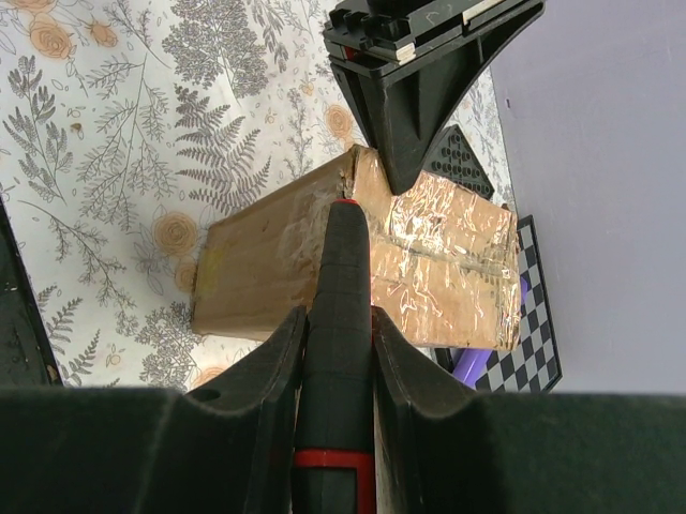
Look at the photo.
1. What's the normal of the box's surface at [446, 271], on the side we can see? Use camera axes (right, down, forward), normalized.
x=0.57, y=-0.15, z=-0.81
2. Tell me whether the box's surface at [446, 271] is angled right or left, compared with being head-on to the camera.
right
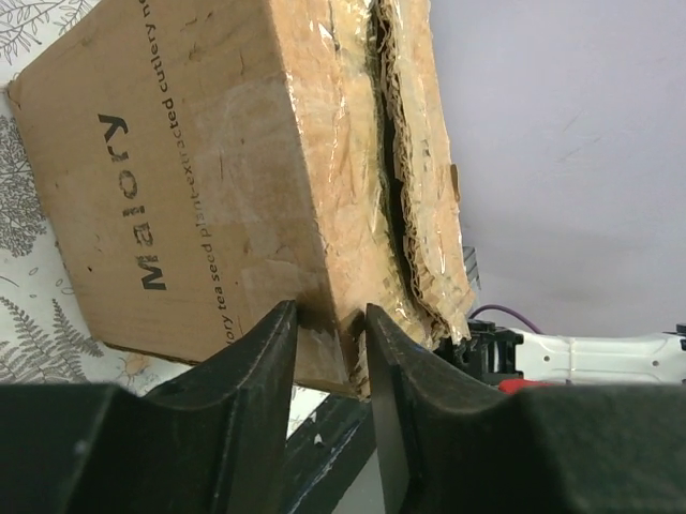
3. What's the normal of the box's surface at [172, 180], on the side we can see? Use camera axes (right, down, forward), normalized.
x=-0.55, y=0.29, z=-0.78
